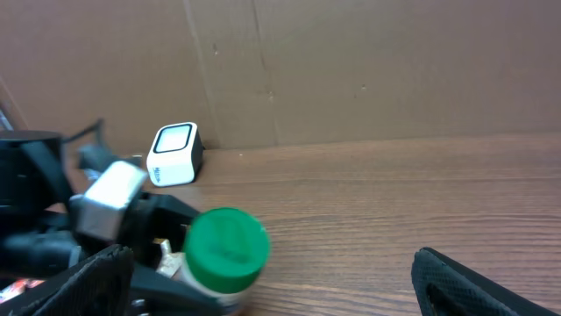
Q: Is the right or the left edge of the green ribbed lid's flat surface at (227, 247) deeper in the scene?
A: right
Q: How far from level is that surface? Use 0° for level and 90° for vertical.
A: 28°
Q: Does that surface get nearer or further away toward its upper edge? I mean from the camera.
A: further away
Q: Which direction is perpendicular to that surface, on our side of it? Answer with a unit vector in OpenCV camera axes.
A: [0.28, -0.75, -0.60]
